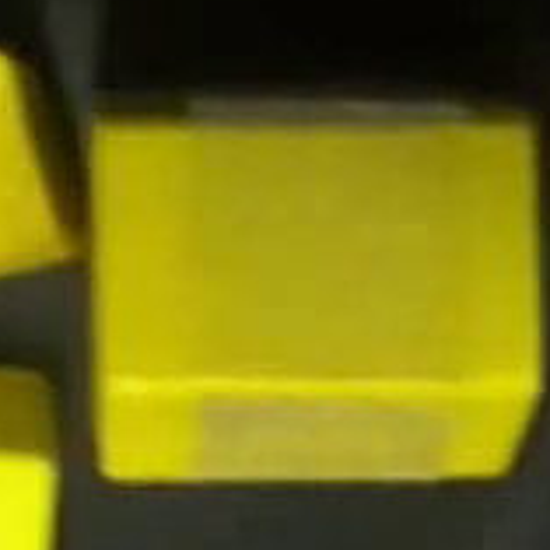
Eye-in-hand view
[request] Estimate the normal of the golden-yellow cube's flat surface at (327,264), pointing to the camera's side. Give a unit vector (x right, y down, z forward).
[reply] (0.06, -0.15, -0.99)
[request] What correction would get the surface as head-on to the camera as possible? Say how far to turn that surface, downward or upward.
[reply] turn it down by 9 degrees
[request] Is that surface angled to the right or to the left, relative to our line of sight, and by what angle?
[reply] right by 5 degrees
